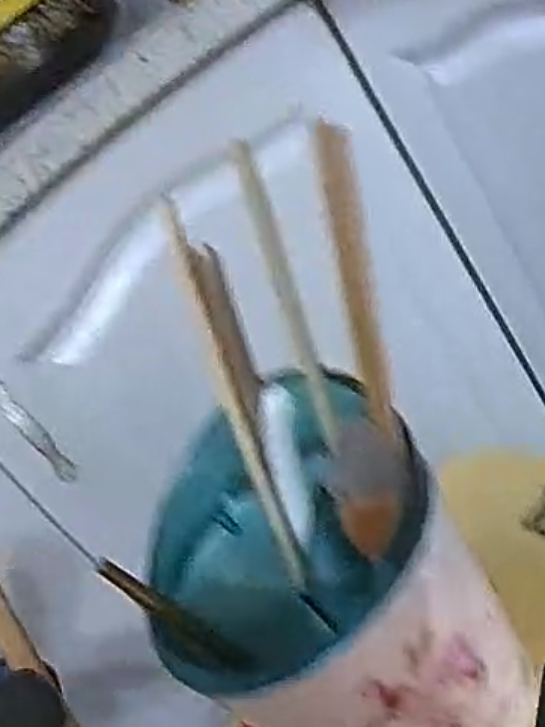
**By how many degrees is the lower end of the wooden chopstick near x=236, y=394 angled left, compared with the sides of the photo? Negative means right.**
-17

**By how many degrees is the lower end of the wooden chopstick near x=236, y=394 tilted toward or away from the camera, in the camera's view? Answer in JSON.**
{"direction": "away", "degrees": 6}

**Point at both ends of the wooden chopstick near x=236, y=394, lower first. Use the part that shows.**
x=302, y=592 and x=181, y=194

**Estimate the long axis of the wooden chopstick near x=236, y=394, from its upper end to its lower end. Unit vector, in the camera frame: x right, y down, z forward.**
[0.29, 0.95, 0.09]

